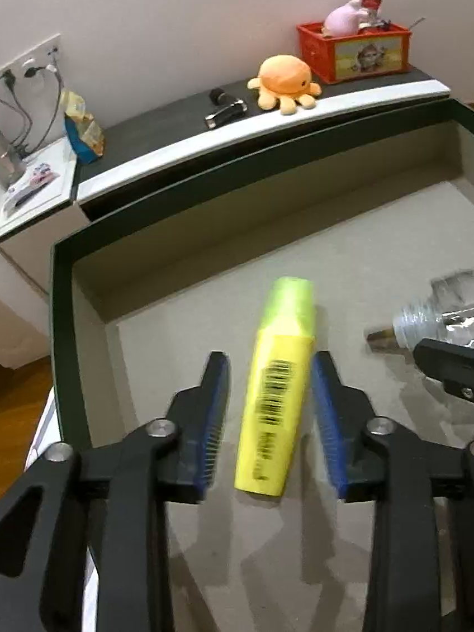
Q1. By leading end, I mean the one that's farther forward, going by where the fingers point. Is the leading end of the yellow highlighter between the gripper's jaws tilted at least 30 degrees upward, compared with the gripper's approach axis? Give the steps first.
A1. Ends: upper (295,277); lower (257,493)
Axis, lower to upper (right, down, forward): x=0.21, y=-0.91, z=0.35
Fingers: x=0.07, y=-0.38, z=0.92
Result: yes

